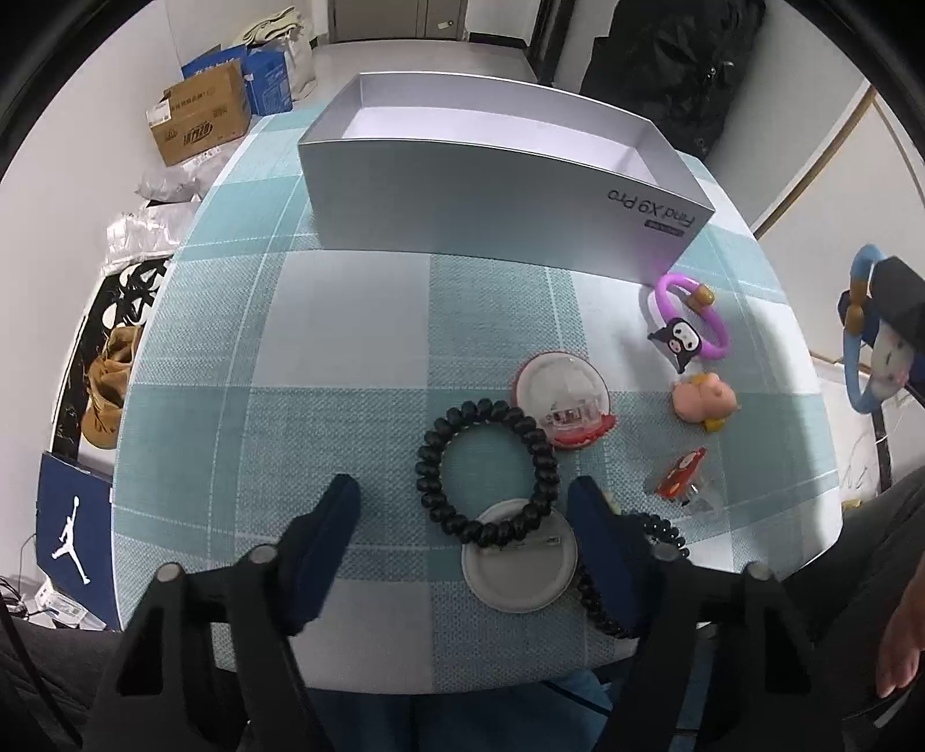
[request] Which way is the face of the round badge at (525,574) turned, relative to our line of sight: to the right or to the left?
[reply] right
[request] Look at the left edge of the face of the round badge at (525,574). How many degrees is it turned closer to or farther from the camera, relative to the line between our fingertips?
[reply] closer by 5 degrees
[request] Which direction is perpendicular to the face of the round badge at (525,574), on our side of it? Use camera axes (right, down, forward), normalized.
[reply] [0.10, -0.44, -0.89]
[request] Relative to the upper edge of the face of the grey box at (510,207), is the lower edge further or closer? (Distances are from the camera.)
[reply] further
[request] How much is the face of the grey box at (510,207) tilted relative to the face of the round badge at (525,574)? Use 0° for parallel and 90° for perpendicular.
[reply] 88 degrees
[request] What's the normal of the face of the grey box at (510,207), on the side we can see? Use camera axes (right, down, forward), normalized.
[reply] [-0.03, 0.91, -0.41]
